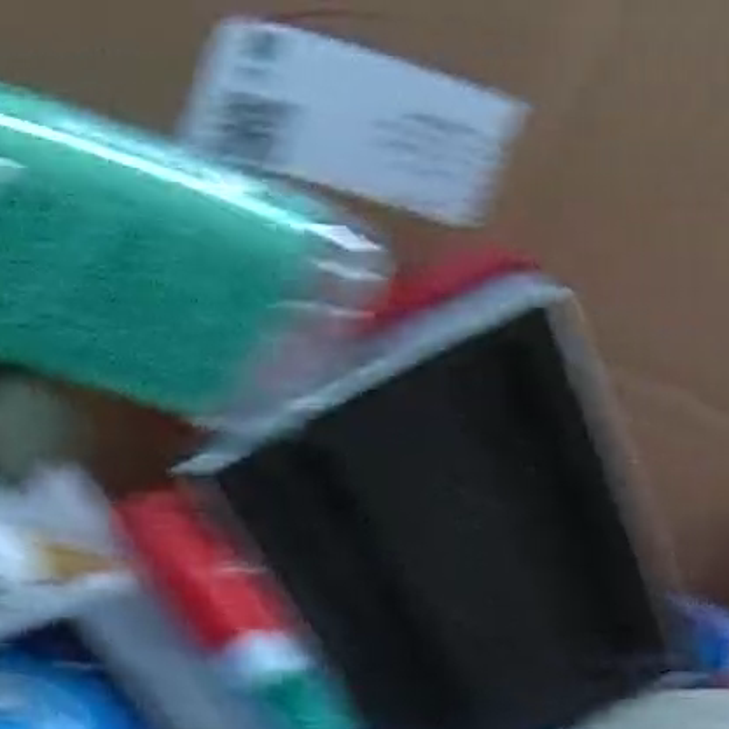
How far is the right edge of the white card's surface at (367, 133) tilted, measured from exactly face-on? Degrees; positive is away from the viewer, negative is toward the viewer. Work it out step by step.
Normal (right, down, forward): [0.35, 0.25, -0.90]
Result: 21
